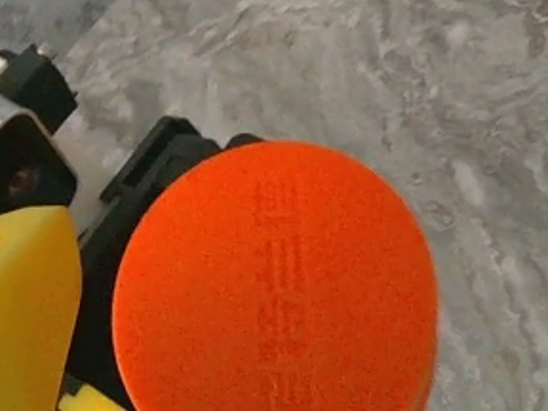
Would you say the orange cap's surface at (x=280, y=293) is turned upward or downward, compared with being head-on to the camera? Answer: Up.
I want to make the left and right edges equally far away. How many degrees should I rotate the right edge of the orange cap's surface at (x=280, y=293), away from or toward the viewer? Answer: Turn it 4° away from the viewer.
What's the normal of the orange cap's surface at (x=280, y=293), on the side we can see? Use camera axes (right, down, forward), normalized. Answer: x=-0.07, y=-0.38, z=-0.92
